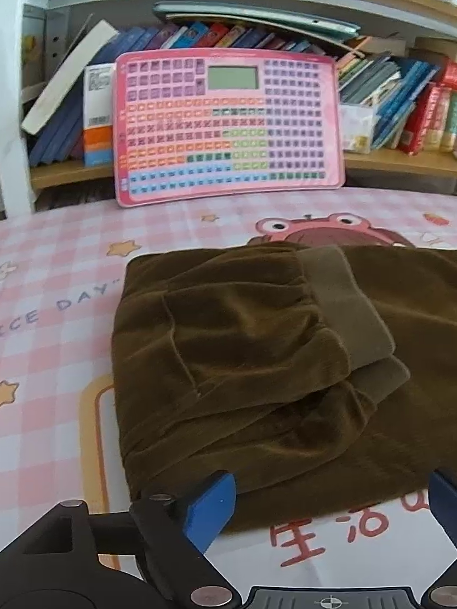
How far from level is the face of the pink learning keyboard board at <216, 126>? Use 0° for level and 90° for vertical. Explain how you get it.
Normal (right, down, forward): (0.26, 0.13, -0.96)
Up: (0.00, -0.81, -0.58)
Result: 63°
